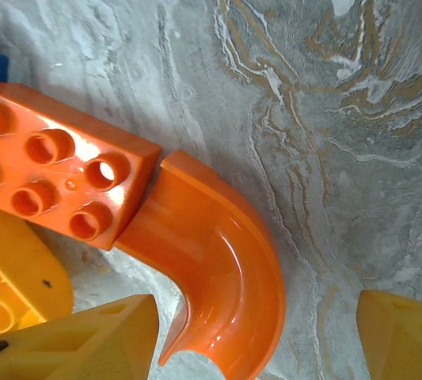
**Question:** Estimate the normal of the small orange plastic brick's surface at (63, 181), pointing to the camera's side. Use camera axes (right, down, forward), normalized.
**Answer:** [-0.11, 0.27, -0.96]

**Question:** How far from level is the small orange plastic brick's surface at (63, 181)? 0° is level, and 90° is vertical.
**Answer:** 1°.

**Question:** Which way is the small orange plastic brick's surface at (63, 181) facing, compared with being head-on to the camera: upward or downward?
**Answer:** Down.

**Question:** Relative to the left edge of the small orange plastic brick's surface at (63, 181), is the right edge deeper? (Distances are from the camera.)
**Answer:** No.

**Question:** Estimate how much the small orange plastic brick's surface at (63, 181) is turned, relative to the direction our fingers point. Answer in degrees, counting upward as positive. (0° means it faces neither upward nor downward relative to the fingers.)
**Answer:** 10

